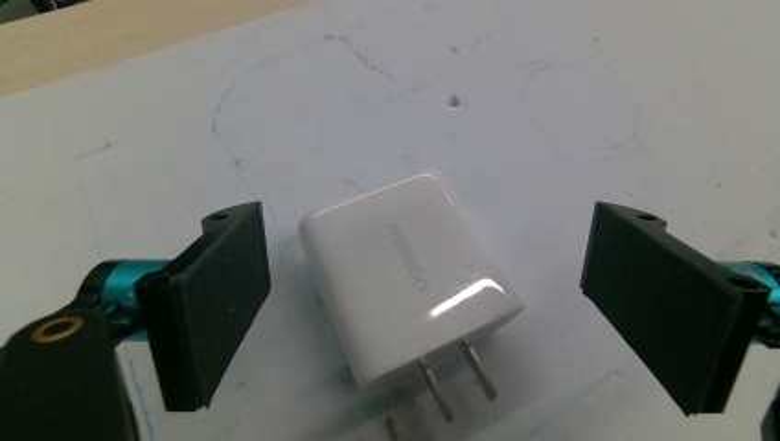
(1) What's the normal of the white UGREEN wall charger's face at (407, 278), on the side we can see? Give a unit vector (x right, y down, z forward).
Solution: (0.05, -0.48, -0.88)
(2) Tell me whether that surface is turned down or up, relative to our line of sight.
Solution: Up
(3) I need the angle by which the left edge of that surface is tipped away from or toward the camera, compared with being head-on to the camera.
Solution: 5 degrees toward
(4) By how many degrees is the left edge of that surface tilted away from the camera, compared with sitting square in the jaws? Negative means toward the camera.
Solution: -3
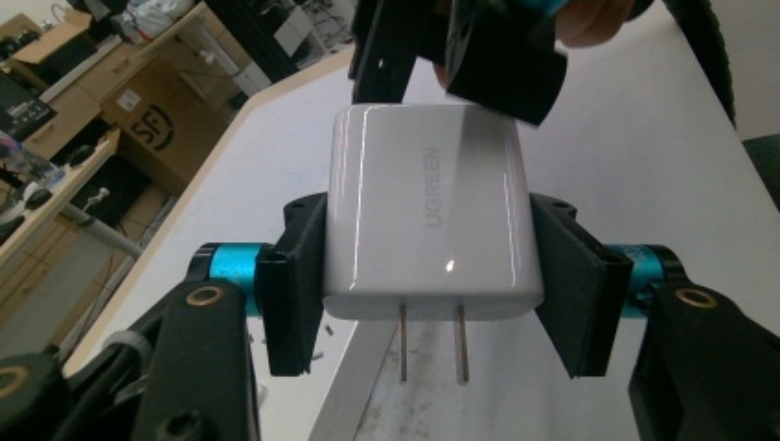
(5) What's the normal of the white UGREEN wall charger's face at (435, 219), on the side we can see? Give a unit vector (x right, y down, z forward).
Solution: (-0.04, -0.38, -0.92)
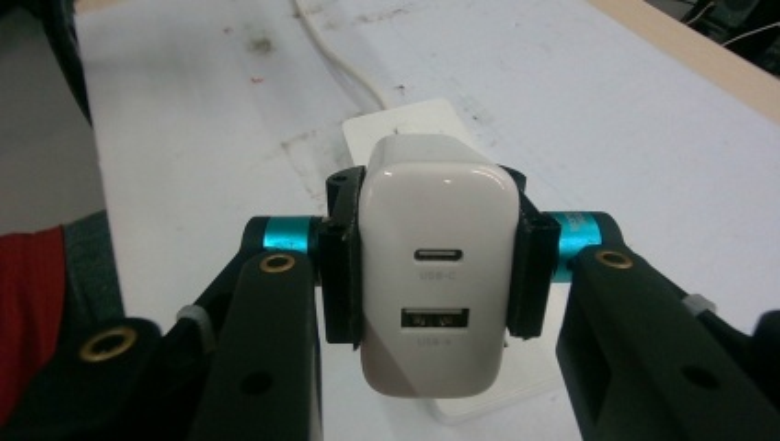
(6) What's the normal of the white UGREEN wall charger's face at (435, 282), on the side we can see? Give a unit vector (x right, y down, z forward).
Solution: (-0.02, 0.26, -0.97)
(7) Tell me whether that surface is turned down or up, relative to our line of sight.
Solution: Down
